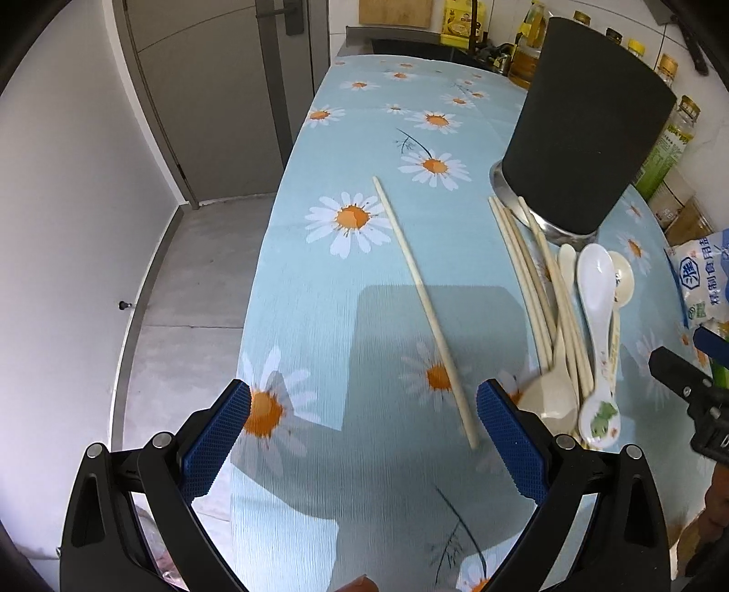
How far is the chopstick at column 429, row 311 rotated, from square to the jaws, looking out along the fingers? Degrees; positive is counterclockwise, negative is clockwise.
19
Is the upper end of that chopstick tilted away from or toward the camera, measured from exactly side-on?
away
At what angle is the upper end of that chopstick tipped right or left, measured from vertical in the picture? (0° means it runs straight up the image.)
left by 20 degrees
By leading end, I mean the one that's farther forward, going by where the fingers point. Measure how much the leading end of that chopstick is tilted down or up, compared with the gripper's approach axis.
up by 47 degrees
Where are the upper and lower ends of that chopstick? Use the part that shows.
column 373, row 176 and column 475, row 448
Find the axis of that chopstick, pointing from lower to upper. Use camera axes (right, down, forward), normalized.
(-0.24, -0.85, 0.47)
